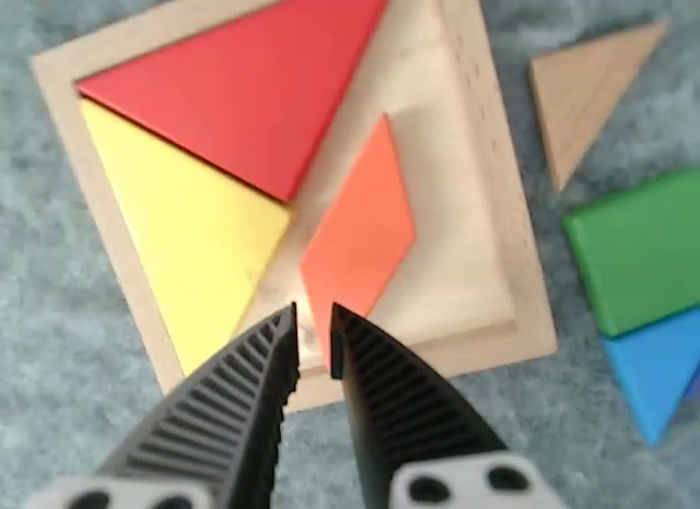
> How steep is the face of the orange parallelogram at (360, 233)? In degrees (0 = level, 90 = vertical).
3°
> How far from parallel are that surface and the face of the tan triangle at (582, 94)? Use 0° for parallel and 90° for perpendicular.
4°
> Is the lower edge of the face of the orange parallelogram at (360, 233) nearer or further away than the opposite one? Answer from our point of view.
Further away
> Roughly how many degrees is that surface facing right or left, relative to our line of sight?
8° left
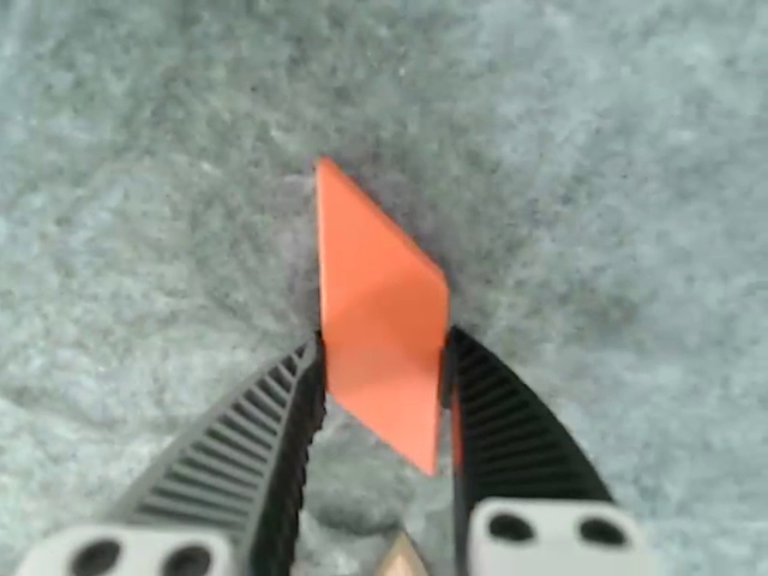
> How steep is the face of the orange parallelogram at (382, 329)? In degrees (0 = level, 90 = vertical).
5°
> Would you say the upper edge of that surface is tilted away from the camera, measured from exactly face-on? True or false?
False
